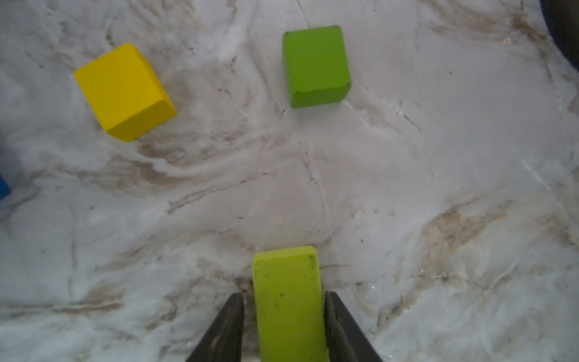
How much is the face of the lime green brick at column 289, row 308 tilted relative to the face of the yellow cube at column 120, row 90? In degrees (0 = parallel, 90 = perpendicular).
3°
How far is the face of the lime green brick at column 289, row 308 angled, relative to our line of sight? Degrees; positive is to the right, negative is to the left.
2
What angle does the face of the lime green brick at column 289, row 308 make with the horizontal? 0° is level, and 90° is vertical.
3°
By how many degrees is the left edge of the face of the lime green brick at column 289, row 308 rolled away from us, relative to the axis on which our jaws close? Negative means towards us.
0
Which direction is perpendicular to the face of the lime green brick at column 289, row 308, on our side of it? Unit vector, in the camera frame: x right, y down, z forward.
[0.03, -0.13, -0.99]
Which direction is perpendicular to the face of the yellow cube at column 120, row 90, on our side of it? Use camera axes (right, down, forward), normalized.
[0.07, -0.11, -0.99]
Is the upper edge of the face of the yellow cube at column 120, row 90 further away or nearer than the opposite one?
further away
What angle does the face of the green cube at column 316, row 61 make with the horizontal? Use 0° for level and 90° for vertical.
2°
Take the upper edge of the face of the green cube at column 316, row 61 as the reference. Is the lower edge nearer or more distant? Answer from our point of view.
nearer
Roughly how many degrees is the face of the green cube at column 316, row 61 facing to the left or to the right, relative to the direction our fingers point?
1° to the right
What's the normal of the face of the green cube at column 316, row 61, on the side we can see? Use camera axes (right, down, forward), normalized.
[0.05, -0.09, -0.99]
